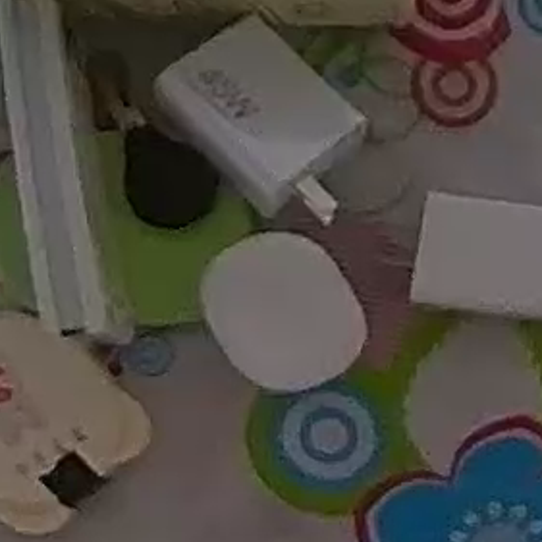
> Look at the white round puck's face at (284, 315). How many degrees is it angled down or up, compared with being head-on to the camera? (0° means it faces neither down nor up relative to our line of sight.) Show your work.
Normal (right, down, forward): [0.03, 0.01, -1.00]
Result: 3° down
